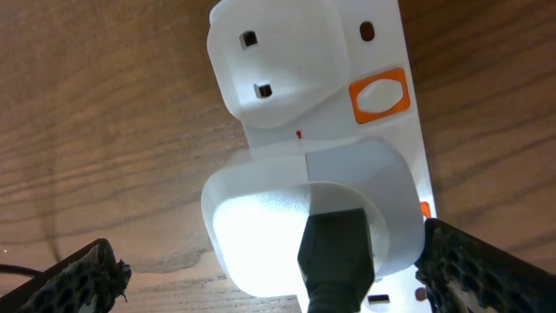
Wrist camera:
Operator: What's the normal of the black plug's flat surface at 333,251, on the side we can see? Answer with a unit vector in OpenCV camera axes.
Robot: x=-0.21, y=-0.94, z=-0.25
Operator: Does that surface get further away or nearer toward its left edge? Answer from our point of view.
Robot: Further away.
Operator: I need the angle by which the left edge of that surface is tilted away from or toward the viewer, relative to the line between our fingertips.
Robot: 13 deg away from the viewer.
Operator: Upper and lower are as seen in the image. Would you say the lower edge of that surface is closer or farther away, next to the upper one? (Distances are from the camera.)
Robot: Closer.
